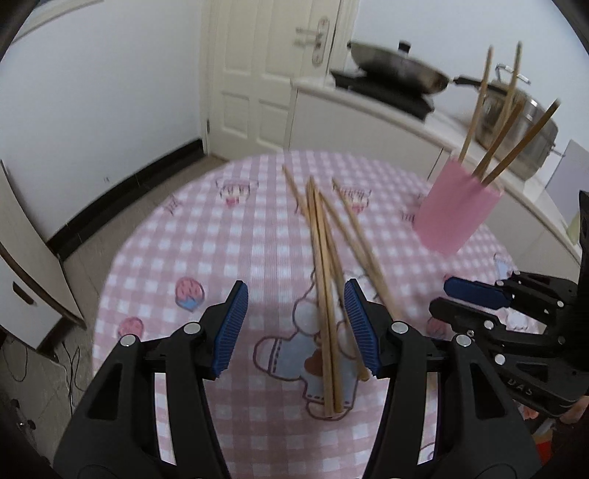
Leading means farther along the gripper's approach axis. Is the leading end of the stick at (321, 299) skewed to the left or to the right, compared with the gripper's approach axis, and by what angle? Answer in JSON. {"direction": "left", "degrees": 2}
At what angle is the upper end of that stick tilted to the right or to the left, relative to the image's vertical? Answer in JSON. {"direction": "left", "degrees": 5}
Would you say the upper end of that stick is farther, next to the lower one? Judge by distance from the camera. Yes.
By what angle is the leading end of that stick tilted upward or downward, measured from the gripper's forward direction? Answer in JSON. {"direction": "up", "degrees": 31}
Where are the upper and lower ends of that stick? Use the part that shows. (308, 179) and (330, 416)
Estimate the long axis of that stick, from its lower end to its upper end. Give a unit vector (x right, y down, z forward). x=-0.02, y=-0.76, z=0.65
